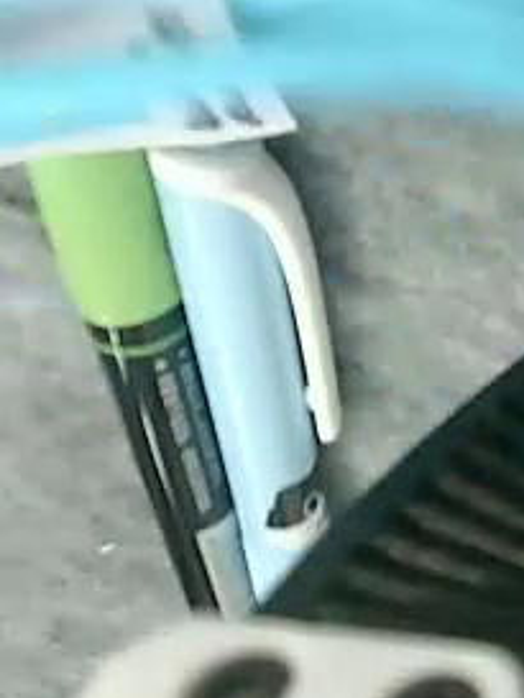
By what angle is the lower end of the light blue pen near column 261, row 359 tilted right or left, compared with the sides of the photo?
right by 10 degrees
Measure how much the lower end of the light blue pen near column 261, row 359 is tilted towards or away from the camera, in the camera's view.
away by 48 degrees
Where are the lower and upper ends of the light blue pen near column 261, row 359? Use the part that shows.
column 301, row 588 and column 223, row 140
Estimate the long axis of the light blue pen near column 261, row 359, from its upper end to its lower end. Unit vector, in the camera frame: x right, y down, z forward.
[0.14, 0.68, 0.72]
